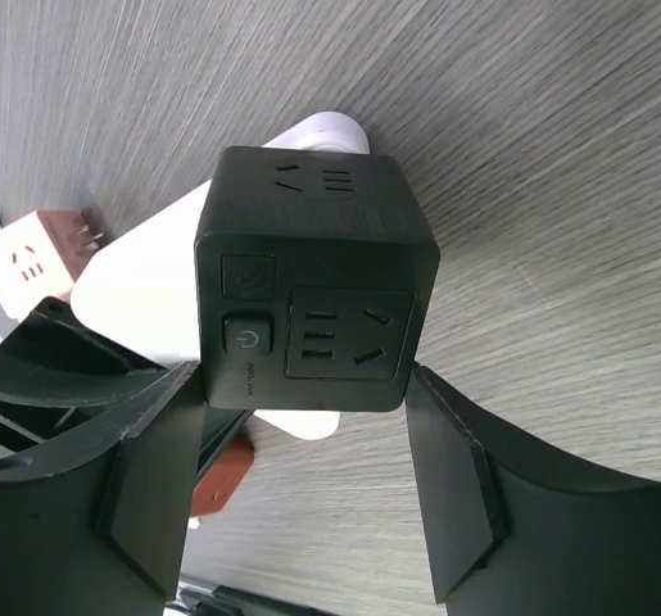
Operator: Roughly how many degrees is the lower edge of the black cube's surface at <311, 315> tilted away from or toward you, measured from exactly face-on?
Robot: 34 deg away.
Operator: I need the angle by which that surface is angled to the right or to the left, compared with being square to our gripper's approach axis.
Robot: 0 deg.
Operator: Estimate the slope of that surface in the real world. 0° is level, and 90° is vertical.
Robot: 41 deg.
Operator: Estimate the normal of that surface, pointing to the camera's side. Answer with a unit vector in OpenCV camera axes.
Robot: x=0.02, y=0.55, z=-0.84
